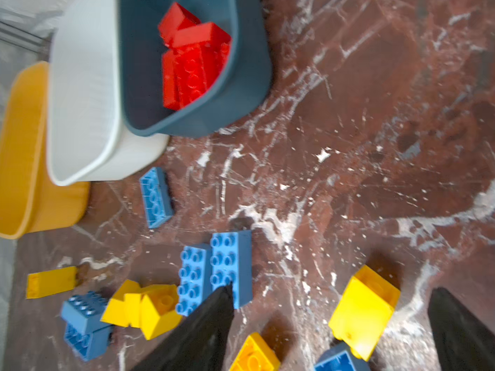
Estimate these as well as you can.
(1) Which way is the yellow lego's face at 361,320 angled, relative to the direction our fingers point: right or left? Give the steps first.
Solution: Normal (right, down, forward): x=-0.67, y=-0.06, z=-0.74
Fingers: x=0.27, y=-0.52, z=0.81
Result: Left.
